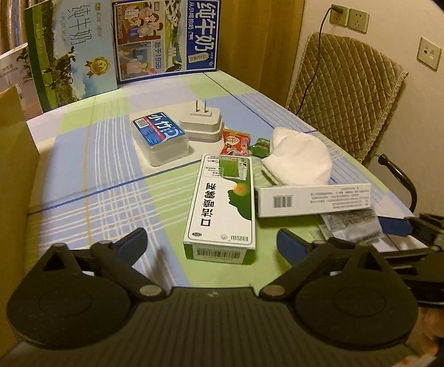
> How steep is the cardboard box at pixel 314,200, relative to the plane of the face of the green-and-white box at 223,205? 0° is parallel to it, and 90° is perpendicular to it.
6°
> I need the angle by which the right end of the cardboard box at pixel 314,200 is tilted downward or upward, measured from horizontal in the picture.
up by 5°
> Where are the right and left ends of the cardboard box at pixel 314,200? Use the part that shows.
371,194 and 255,204
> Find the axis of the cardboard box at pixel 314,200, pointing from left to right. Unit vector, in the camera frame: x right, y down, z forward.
(1.00, -0.05, -0.01)
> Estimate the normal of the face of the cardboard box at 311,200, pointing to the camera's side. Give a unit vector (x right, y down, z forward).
(-0.01, -0.07, -1.00)
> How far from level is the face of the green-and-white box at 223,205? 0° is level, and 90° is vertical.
2°
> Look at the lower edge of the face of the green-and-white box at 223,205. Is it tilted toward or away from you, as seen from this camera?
toward
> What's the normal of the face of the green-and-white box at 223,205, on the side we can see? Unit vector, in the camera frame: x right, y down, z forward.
(0.07, -0.71, -0.70)
